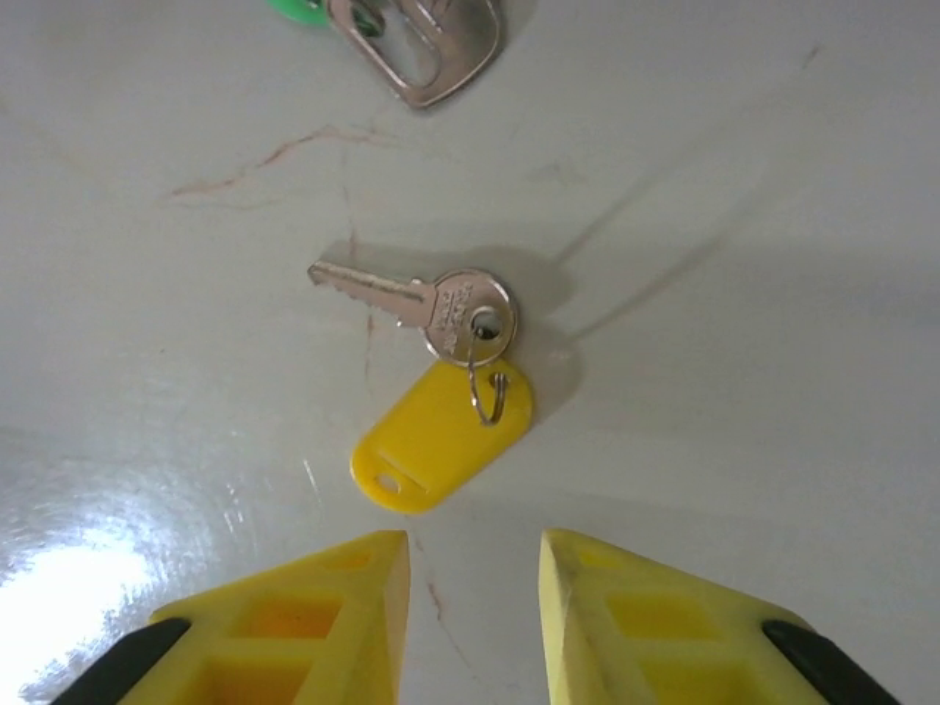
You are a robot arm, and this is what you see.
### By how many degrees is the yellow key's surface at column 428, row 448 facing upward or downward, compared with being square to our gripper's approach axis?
Downward by 2°.

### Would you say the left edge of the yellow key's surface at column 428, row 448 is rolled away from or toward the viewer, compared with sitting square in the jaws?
Away from the viewer.

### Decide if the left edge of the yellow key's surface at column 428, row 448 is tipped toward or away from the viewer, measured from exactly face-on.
Away from the viewer.

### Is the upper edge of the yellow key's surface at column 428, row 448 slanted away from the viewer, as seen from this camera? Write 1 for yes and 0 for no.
0

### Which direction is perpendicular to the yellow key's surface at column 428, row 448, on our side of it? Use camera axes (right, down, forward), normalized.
x=-0.26, y=0.46, z=-0.85

